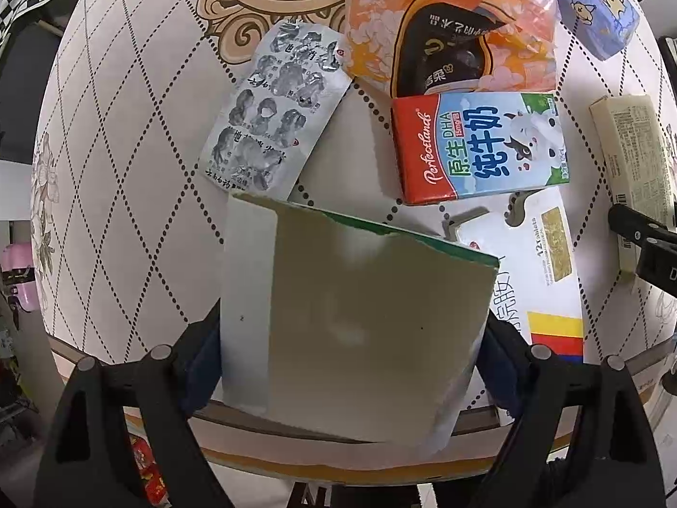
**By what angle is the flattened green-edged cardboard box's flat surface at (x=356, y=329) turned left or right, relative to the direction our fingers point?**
3 degrees left

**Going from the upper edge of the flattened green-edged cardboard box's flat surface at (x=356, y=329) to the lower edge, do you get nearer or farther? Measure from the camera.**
Farther

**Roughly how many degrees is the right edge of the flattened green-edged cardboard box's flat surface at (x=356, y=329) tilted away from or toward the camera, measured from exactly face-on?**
0 degrees

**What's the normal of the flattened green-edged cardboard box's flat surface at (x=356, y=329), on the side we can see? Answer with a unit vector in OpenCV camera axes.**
(-0.07, 0.14, -0.99)

